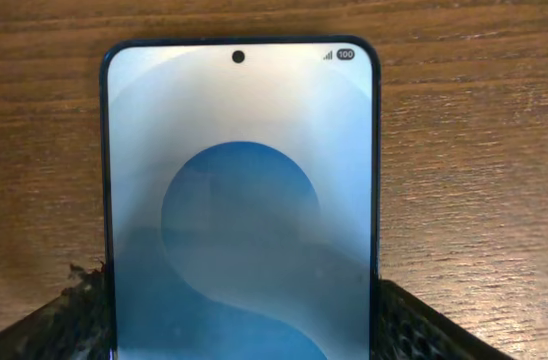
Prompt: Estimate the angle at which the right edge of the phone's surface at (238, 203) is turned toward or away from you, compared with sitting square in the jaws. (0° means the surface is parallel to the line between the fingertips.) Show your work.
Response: Normal (right, down, forward): x=0.07, y=0.05, z=-1.00
Line between the fingertips: x=1.00, y=0.01, z=0.08
Result: 0°.

